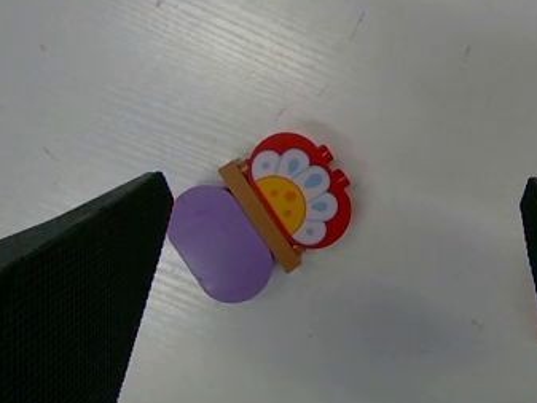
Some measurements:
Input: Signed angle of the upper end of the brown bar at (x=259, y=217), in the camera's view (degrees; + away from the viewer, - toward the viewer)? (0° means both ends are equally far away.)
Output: -4
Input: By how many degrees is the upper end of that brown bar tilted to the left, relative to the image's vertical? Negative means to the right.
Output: 34
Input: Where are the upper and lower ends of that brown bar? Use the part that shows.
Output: (x=224, y=165) and (x=295, y=269)
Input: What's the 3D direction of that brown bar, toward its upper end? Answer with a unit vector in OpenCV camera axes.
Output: [-0.56, -0.83, -0.06]
